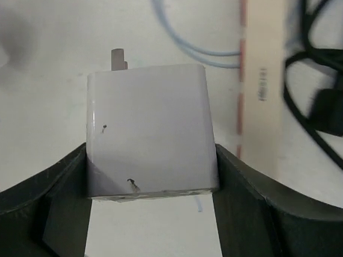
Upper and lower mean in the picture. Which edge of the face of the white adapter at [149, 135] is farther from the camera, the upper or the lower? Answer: the upper edge
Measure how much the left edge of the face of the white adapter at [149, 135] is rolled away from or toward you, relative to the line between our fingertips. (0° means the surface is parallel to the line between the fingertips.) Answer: 4 deg away from me
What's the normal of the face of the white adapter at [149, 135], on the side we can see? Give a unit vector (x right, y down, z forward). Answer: (-0.02, -0.22, -0.98)
